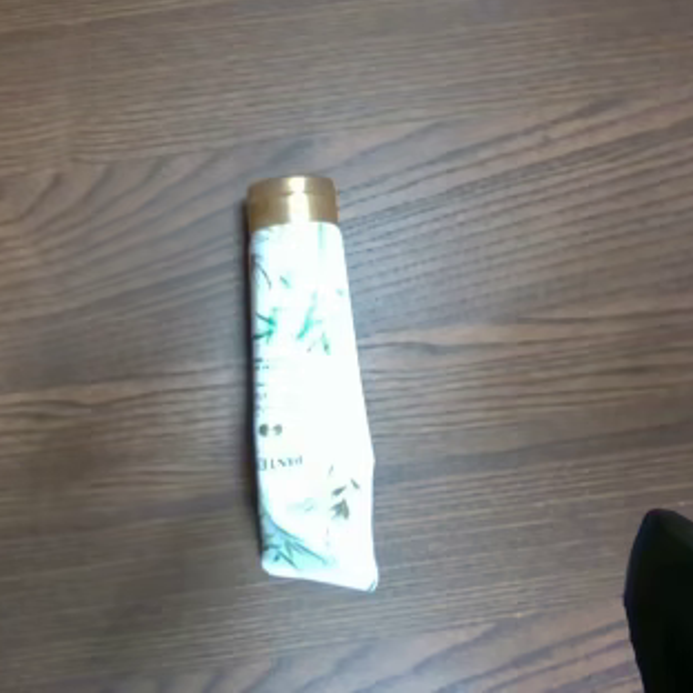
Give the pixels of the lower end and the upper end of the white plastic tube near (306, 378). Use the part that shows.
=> (320, 591) and (293, 178)
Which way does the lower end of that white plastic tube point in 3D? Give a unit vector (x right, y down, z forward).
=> (0.07, 1.00, -0.07)
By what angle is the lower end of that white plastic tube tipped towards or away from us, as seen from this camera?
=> Towards us by 2 deg
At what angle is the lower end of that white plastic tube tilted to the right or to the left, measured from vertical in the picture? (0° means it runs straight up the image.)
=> To the right by 4 deg
